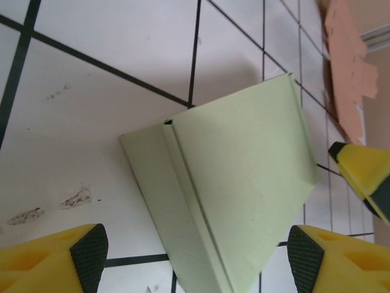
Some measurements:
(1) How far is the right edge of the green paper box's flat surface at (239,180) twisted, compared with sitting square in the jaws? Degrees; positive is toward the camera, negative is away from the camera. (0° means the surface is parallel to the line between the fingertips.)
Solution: -44
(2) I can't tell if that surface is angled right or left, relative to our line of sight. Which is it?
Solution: Right
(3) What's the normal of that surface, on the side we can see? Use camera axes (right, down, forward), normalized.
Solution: [0.69, -0.12, -0.71]
